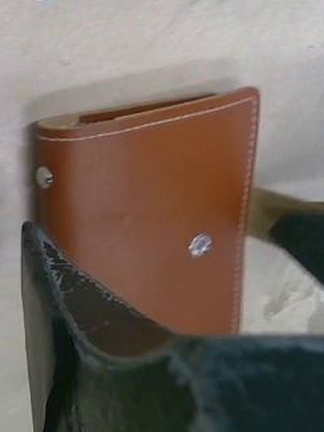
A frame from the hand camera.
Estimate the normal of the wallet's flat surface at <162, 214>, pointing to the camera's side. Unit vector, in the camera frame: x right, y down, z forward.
[0.62, 0.39, -0.68]

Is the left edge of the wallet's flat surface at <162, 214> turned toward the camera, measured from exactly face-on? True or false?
True.

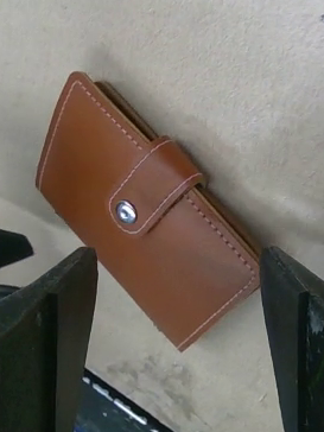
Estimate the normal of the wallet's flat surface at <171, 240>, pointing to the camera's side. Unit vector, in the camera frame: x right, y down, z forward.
[-0.62, 0.36, -0.69]

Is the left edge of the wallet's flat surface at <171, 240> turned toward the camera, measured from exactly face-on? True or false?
False.

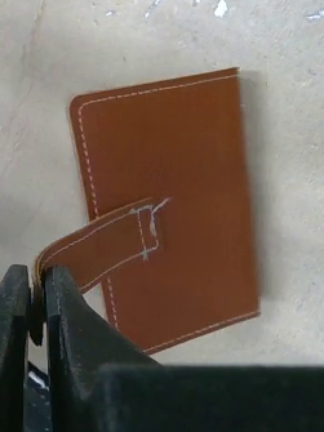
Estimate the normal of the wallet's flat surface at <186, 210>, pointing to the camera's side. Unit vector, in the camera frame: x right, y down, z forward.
[0.59, 0.12, -0.80]

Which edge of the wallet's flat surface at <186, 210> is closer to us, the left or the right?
The left edge.

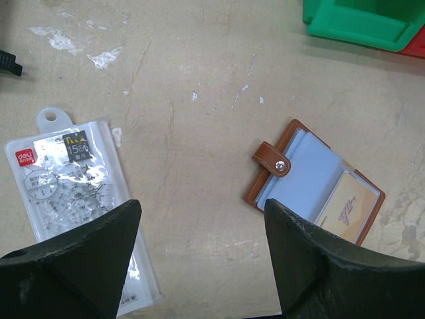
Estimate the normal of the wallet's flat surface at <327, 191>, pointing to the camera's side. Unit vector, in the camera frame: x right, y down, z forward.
[0.27, 0.03, -0.96]

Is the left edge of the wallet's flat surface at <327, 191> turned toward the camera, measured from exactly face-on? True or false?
True.

